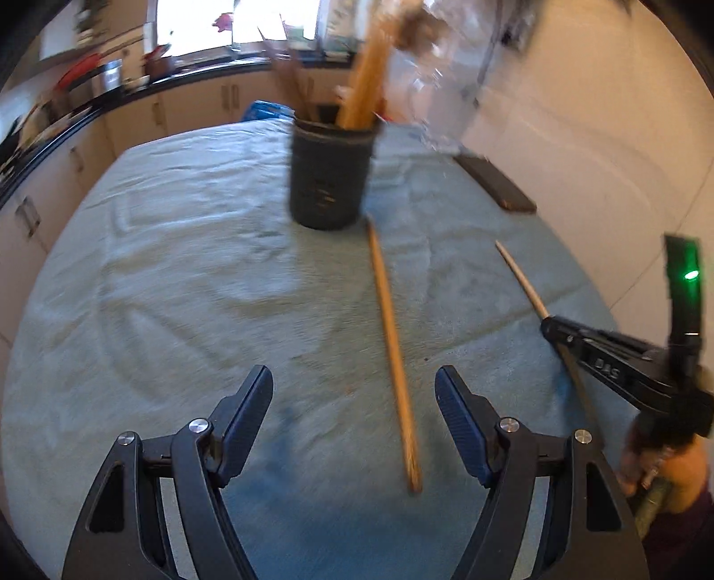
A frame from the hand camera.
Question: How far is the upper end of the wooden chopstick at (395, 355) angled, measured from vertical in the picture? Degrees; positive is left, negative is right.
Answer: 10

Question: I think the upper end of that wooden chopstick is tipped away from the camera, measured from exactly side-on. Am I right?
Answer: yes

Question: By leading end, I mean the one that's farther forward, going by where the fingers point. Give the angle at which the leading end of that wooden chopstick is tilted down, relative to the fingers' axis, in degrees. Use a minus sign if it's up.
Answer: -37

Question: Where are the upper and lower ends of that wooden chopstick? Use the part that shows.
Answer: (368, 216) and (416, 493)

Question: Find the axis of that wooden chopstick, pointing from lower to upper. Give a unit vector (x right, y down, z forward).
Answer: (-0.09, -0.78, 0.62)

